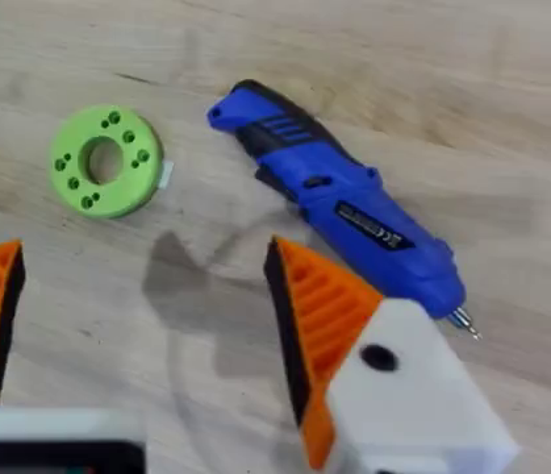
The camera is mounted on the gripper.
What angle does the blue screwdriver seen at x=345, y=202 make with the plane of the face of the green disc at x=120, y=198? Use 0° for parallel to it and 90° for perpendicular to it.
1°.
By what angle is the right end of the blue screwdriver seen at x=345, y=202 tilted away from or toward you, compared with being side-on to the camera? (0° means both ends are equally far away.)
4° away.
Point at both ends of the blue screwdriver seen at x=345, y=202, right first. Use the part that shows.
x=479, y=337 and x=230, y=88
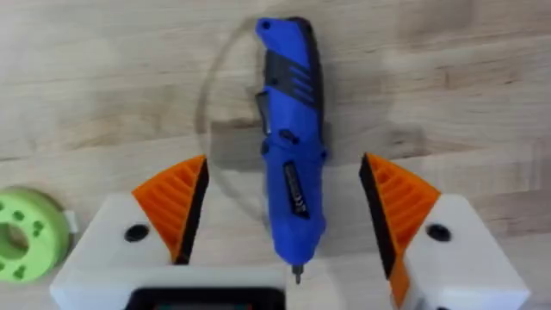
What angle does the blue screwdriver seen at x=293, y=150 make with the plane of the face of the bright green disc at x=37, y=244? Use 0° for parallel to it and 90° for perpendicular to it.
5°.
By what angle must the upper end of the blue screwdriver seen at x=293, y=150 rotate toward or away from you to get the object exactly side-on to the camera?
Turn it 9° away from me.
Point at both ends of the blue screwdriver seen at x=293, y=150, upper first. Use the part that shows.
x=291, y=16 and x=295, y=283
